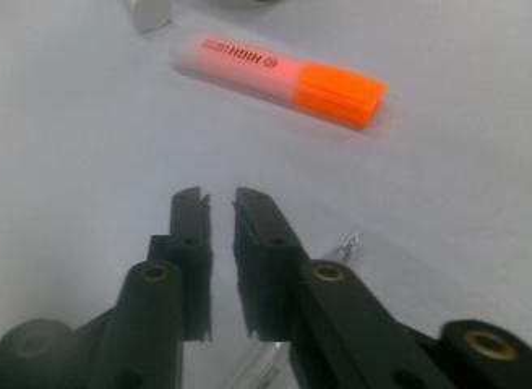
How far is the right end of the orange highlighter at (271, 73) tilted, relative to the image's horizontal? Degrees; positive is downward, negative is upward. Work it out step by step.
Ends: right (375, 106); left (174, 43)
Result: 17
